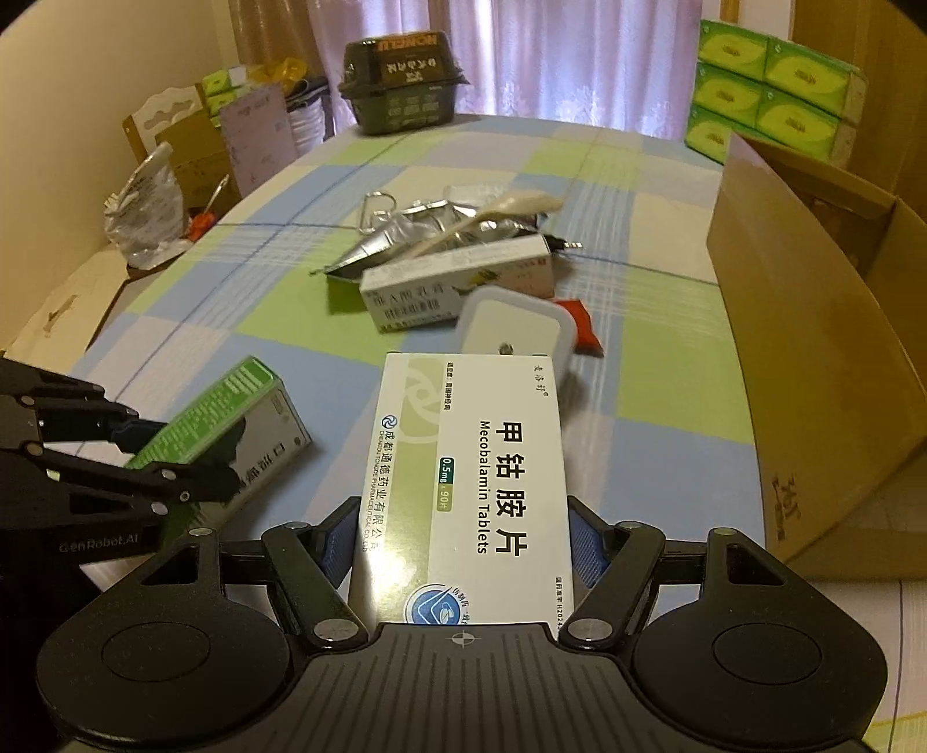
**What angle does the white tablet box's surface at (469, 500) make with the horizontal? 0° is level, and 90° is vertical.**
3 degrees

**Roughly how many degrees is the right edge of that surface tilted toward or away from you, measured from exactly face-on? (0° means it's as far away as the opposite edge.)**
0 degrees

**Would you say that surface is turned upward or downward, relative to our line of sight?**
up

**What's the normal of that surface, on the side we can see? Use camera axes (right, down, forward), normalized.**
(-0.01, -0.64, -0.77)

